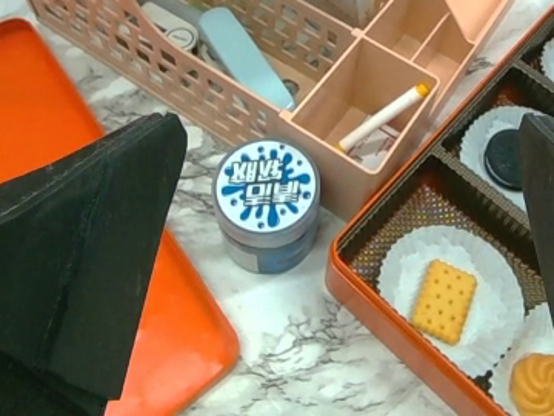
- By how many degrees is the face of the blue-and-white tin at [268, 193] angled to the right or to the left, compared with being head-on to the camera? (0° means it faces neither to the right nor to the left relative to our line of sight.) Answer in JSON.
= {"direction": "left", "degrees": 6}
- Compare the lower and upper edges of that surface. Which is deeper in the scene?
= Upper
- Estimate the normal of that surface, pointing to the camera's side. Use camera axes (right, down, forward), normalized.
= x=-0.09, y=-0.38, z=-0.92
